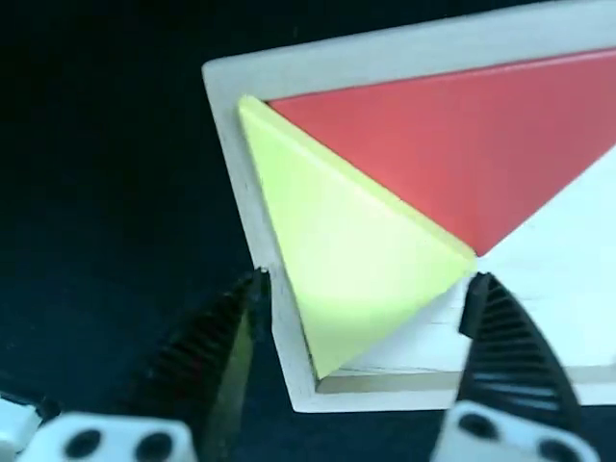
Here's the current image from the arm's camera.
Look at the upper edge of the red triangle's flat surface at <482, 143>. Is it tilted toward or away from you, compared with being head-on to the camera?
toward
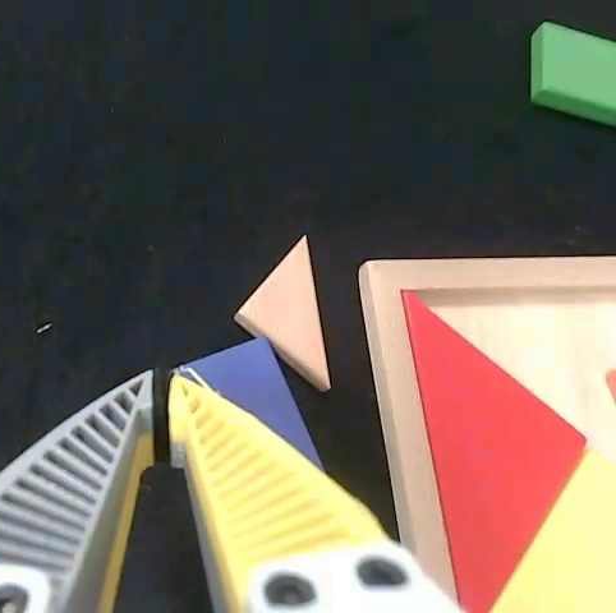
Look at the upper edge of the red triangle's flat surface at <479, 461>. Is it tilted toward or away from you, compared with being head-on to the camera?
away
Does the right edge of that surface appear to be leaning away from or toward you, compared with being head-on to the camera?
away
